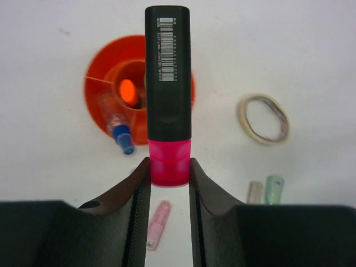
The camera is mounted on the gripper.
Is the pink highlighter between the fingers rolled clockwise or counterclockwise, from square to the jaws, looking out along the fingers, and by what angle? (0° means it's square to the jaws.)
counterclockwise by 1 degree
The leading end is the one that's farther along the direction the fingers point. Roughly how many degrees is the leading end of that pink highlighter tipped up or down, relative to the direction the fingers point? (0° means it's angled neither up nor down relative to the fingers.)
up by 56 degrees
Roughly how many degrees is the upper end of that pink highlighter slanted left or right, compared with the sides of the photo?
left by 1 degree
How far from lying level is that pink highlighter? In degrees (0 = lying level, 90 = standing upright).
15 degrees
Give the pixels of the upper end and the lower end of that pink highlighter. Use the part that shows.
x=167, y=6 and x=169, y=186
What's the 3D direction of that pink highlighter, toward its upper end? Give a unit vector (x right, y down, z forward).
[0.00, -0.97, -0.24]
